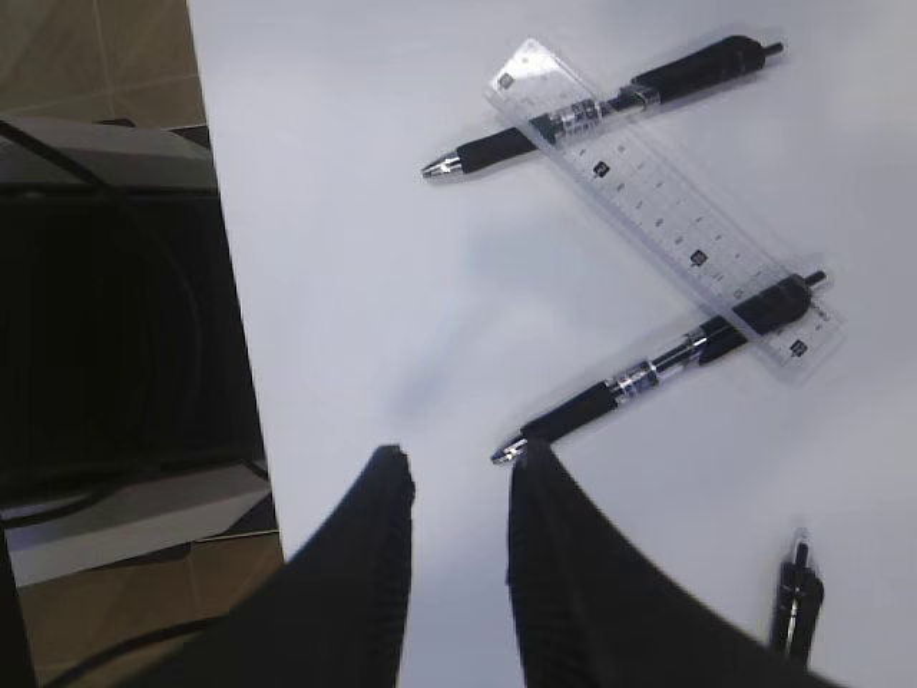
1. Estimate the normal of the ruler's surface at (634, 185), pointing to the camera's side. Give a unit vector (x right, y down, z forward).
[-0.06, 0.04, -1.00]
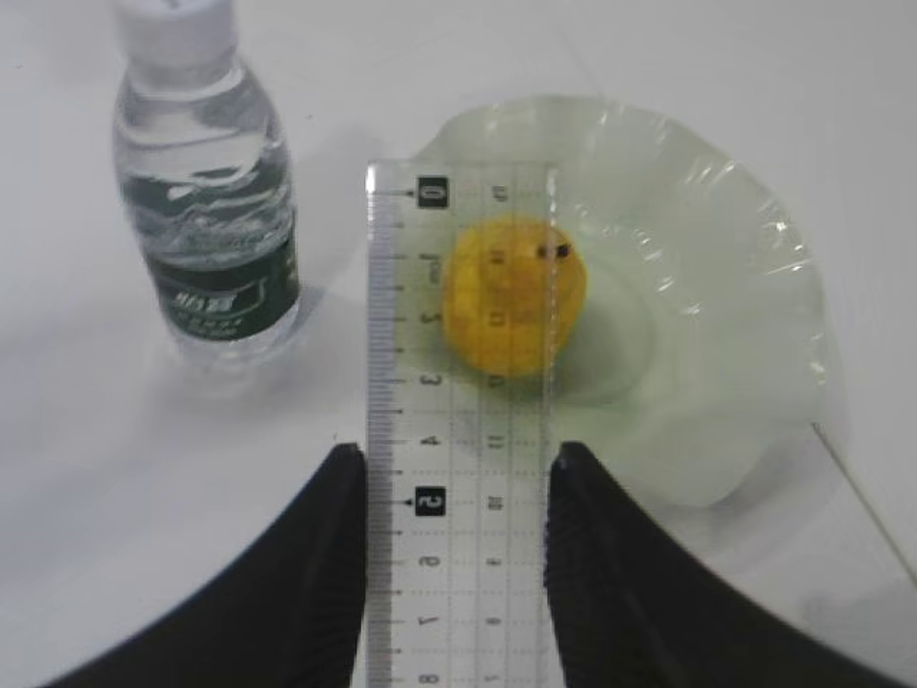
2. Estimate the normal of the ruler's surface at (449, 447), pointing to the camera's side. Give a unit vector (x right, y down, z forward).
[0.09, 0.07, -0.99]
